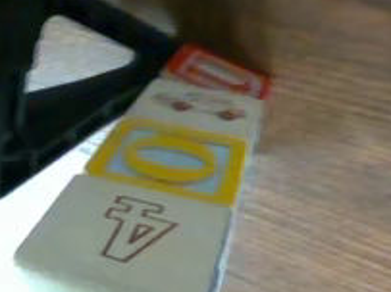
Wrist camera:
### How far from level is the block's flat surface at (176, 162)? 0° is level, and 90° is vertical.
84 deg.

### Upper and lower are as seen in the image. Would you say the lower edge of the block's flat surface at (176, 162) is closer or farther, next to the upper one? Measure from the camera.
Closer.

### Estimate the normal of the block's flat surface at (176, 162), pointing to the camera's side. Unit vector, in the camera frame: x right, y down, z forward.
(0.15, -0.88, -0.46)

